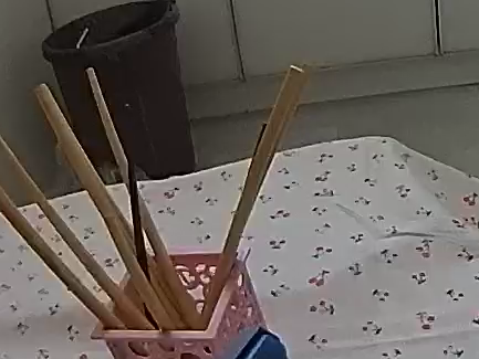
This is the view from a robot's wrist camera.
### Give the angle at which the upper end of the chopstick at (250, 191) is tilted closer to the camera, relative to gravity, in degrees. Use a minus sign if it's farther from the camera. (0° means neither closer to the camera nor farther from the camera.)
-9

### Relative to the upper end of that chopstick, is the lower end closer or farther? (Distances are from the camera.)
Farther.

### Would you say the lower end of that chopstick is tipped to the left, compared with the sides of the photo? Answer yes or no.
Yes.

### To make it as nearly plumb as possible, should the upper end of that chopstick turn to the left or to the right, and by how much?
Turn it left by 35°.

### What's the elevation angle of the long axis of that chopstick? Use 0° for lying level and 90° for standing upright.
55°.

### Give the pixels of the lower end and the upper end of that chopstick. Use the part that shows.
(207, 317) and (300, 66)

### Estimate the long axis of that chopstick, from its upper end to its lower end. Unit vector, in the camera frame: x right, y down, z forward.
[-0.35, 0.89, 0.28]

